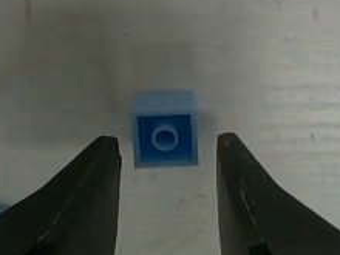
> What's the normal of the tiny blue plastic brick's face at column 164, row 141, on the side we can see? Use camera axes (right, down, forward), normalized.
(0.04, 0.35, -0.94)
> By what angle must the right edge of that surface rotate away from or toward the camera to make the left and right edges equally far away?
Turn it 2° toward the camera.
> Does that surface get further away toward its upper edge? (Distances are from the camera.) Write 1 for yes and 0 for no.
0
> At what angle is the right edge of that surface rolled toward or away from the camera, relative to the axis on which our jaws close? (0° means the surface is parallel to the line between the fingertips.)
4° away.
